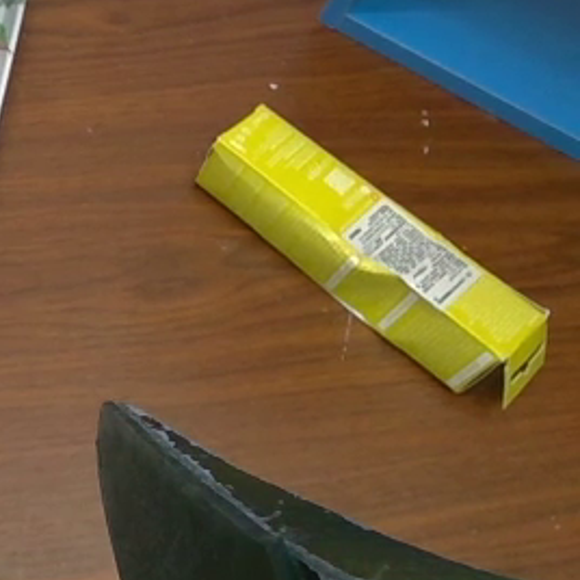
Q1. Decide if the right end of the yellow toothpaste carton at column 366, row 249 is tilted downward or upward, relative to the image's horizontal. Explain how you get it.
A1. Ends: right column 533, row 381; left column 221, row 135
Result: down

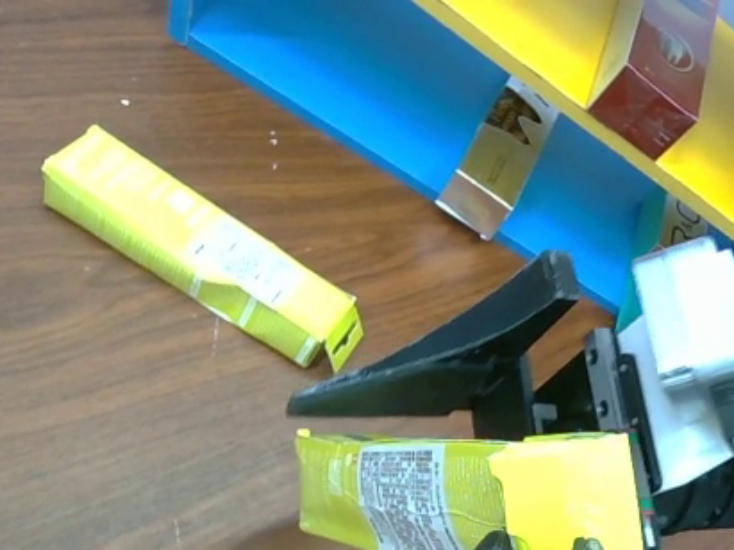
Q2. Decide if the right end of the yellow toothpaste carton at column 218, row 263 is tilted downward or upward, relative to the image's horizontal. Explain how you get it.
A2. Ends: right column 353, row 349; left column 49, row 155
Result: down

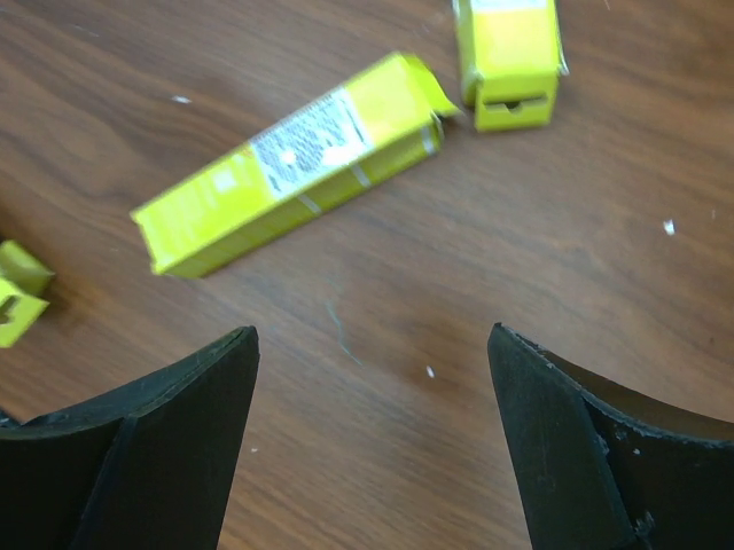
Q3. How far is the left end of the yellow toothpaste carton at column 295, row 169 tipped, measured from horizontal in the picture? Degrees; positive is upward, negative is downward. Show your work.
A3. Ends: left column 146, row 262; right column 443, row 79
Result: -32

